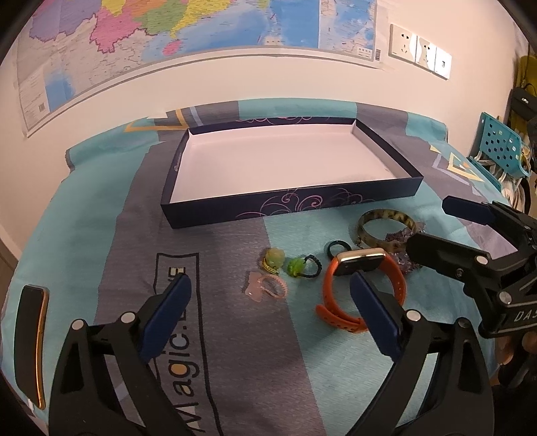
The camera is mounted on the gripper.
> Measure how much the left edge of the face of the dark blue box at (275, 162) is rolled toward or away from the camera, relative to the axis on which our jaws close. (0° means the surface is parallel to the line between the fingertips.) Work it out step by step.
Normal (right, down, forward): [0.01, -0.67, -0.74]
Line between the fingertips: [1.00, 0.01, 0.00]
Result: 0 deg
